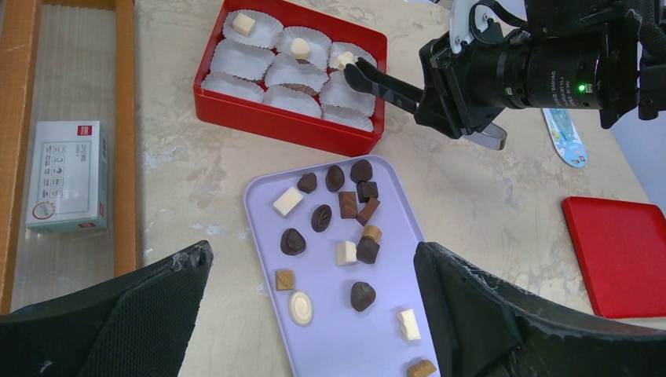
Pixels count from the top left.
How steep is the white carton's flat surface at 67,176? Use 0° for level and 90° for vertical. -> 1 deg.
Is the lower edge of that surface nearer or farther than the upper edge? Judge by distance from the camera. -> Nearer.
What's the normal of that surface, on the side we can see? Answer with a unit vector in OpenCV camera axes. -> x=0.29, y=-0.39, z=-0.87
